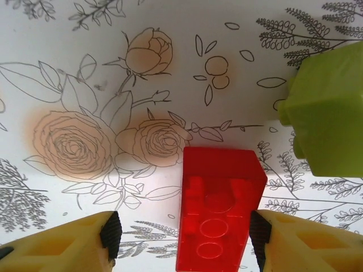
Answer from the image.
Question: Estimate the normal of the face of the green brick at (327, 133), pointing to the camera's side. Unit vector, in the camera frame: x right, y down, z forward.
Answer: x=-0.52, y=0.64, z=-0.57

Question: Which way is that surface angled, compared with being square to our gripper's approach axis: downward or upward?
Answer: Down

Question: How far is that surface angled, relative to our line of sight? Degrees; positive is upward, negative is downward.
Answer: -40

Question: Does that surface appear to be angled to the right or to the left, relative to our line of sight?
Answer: Left

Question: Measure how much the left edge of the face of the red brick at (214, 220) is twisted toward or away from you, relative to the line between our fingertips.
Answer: 1° away

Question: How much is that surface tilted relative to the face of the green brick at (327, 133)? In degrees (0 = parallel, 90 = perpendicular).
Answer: 36°

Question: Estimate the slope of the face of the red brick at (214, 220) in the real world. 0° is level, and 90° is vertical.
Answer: 1°

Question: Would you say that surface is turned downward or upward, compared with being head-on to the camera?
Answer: Down

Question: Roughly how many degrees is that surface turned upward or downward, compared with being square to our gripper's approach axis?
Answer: 3° down

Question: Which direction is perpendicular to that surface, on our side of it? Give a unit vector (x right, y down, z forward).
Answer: x=-0.02, y=0.47, z=-0.88

